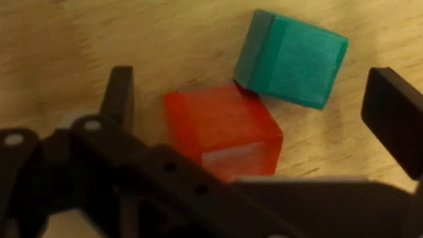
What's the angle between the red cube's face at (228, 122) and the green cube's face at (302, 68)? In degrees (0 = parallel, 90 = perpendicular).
72 degrees.
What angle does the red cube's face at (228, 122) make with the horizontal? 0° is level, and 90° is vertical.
74 degrees.
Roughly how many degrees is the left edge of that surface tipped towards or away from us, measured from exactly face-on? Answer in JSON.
{"direction": "towards", "degrees": 6}
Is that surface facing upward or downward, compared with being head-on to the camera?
Up.
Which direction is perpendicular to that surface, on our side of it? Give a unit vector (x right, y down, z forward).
[0.05, -0.80, -0.59]
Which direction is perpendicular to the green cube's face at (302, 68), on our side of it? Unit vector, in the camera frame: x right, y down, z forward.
[0.17, 0.31, -0.93]
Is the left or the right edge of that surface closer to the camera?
Left.
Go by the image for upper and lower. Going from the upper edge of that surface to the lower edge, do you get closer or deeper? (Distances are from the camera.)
Deeper.
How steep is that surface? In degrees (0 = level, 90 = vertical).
3 degrees.
